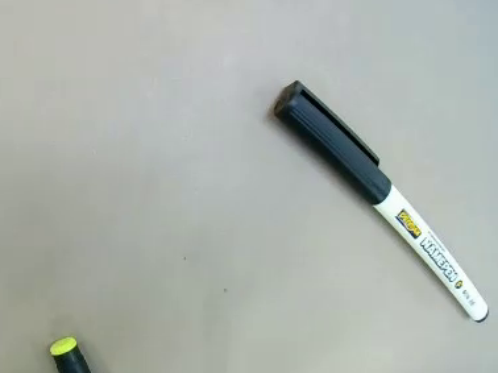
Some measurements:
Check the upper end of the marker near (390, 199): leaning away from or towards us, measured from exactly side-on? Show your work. Ends: upper (281, 92); lower (483, 320)
Axis, lower to upper (right, down, forward): x=-0.73, y=-0.59, z=-0.34
Result: Towards us.
